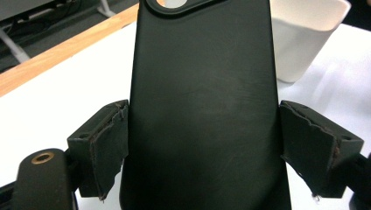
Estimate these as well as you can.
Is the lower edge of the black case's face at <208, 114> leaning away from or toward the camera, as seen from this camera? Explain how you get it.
Normal (right, down, forward): x=-0.06, y=-0.19, z=-0.98
Result: toward
